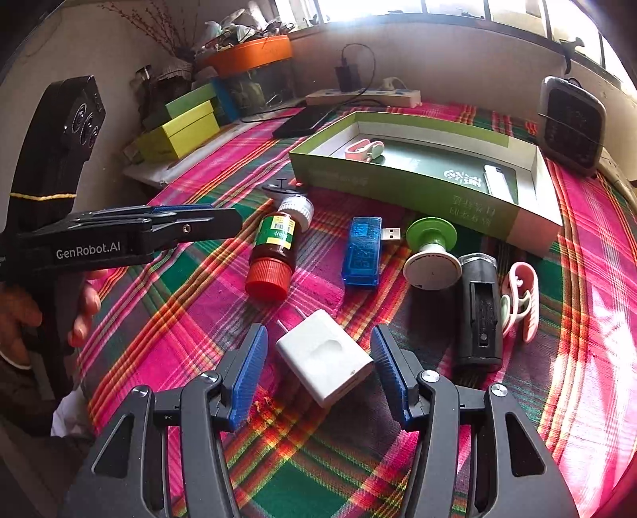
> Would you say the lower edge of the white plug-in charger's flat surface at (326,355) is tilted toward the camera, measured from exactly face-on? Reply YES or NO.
YES
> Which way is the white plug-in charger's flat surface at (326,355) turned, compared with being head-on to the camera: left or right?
Left.
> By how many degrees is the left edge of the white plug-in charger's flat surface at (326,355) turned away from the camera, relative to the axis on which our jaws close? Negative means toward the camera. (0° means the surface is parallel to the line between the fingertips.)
13
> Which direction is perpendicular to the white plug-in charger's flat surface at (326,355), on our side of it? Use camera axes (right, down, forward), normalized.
[-0.22, -0.65, -0.72]
